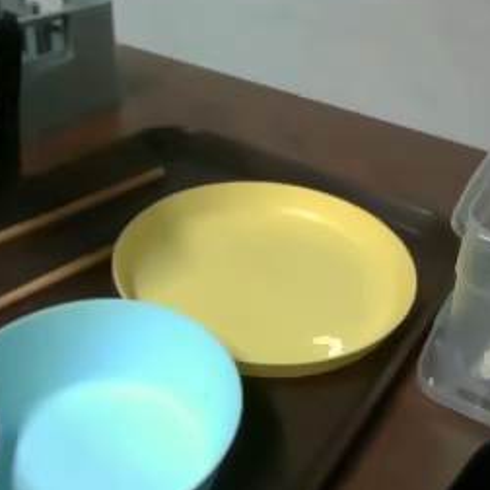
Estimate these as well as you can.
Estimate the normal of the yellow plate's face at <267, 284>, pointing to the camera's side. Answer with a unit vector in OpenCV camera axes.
x=0.03, y=-0.80, z=-0.59

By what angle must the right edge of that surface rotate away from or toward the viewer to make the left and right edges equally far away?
Turn it toward the viewer by 5 degrees

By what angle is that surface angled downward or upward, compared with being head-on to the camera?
Up by 50 degrees

